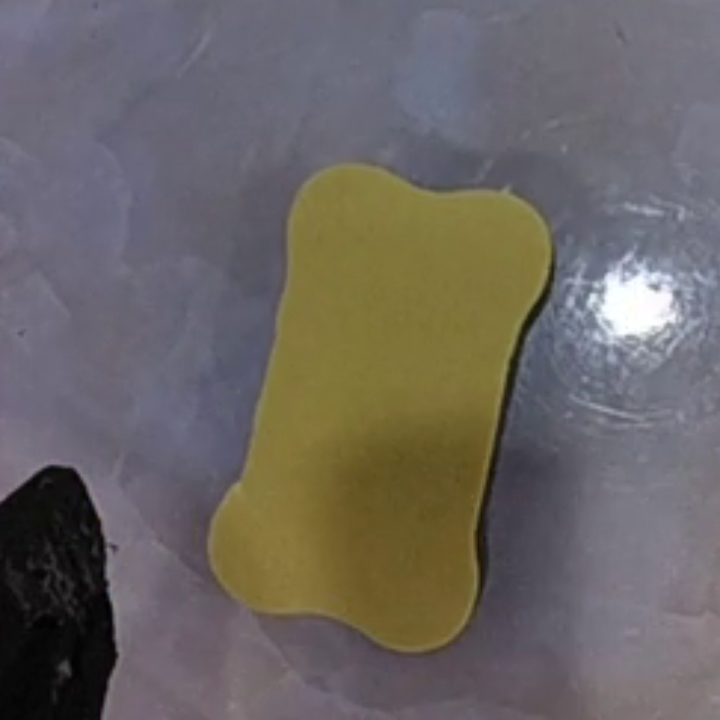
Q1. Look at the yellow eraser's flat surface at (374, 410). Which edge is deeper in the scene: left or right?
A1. The left edge

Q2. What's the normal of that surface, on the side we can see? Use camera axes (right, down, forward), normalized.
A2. x=-0.19, y=-0.08, z=-0.98

